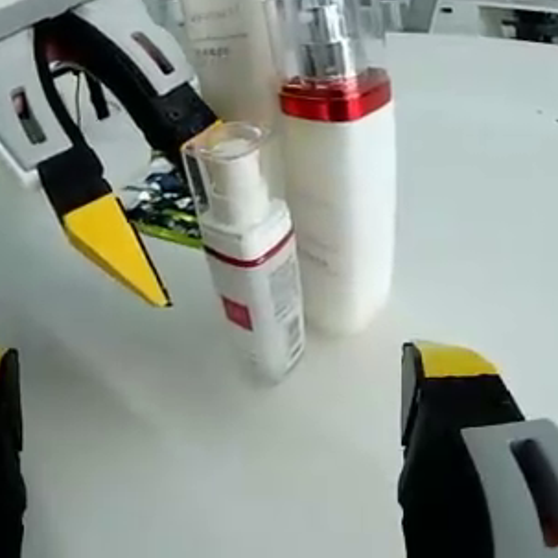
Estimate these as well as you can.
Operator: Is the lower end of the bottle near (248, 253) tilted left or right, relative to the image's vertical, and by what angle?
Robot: 14 degrees right
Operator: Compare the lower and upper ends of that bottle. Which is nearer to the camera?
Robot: the upper end
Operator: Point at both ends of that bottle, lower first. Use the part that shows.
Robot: (279, 381) and (215, 124)
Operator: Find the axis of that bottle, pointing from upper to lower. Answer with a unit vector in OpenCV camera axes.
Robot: (0.17, 0.79, 0.59)
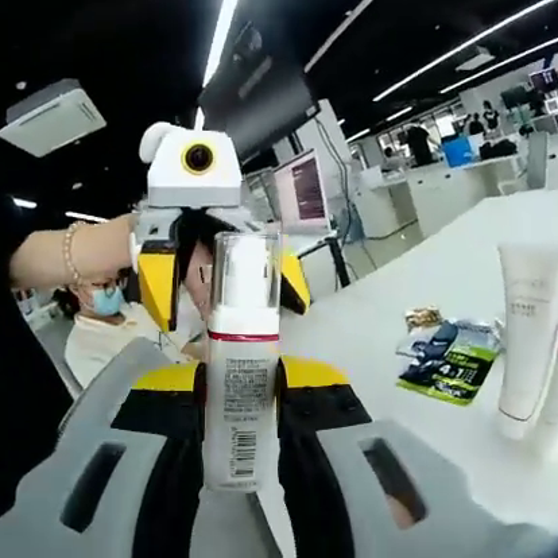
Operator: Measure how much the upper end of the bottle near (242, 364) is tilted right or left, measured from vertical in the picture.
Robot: 2 degrees right
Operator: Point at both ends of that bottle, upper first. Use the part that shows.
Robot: (246, 233) and (236, 491)
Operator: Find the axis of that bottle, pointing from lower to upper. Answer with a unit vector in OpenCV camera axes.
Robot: (0.03, -1.00, -0.05)
